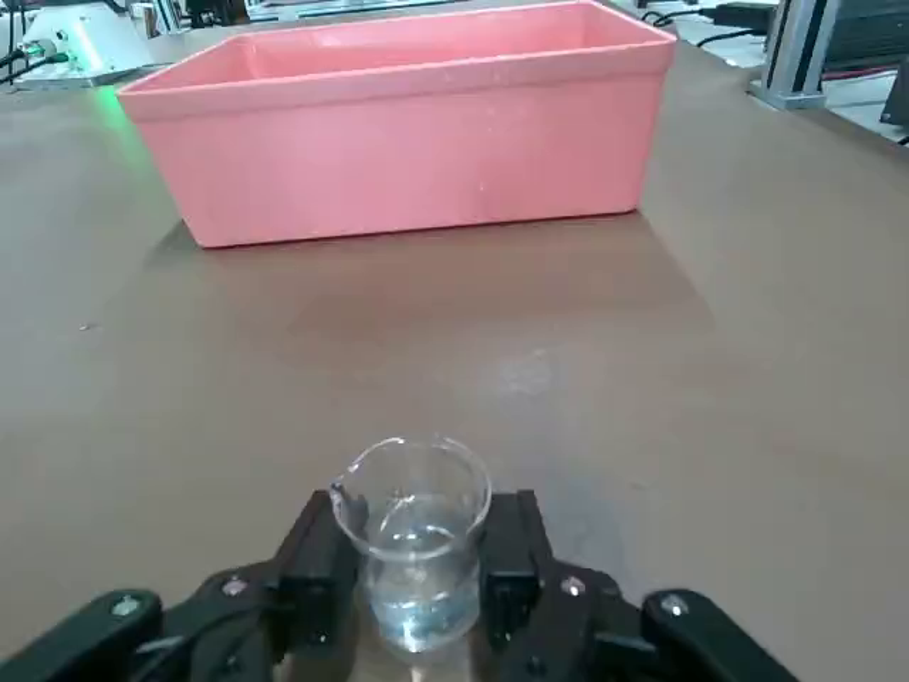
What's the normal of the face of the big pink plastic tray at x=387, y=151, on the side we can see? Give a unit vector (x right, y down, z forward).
(0.02, 0.67, -0.74)

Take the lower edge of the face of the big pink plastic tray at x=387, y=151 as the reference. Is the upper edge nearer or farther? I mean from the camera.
nearer

